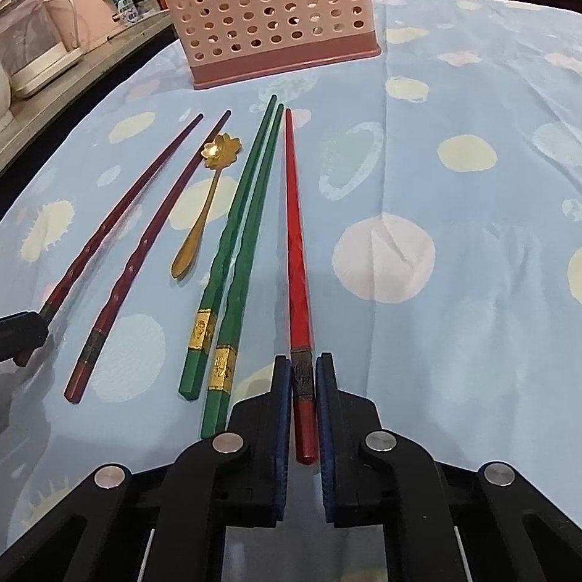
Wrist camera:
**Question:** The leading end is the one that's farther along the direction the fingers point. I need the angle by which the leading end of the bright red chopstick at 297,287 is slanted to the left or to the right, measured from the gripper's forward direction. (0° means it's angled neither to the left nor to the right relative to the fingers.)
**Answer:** 4 degrees left

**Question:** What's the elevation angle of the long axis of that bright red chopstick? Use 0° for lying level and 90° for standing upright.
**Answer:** 4 degrees

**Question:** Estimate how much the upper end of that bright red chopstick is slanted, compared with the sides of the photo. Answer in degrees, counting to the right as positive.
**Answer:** -3

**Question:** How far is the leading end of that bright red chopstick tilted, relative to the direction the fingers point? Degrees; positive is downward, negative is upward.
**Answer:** -32

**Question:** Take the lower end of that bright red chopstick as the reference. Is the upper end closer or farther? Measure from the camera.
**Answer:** farther

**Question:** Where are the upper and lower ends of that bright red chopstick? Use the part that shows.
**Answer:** 287,109 and 309,465

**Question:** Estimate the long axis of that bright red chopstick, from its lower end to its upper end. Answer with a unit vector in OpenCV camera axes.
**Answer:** [-0.03, -0.76, 0.65]

